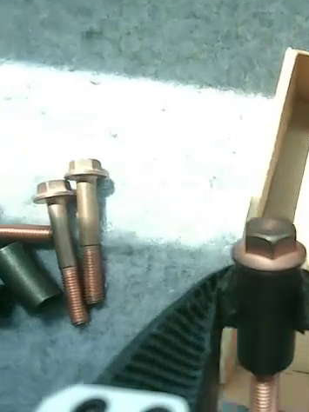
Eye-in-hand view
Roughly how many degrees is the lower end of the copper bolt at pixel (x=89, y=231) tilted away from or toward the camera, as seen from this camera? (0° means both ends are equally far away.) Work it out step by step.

Ends: lower (x=95, y=303); upper (x=84, y=159)
Axis, upper to lower (right, down, forward): x=0.09, y=0.99, z=-0.08
Result: Toward the camera by 2°.

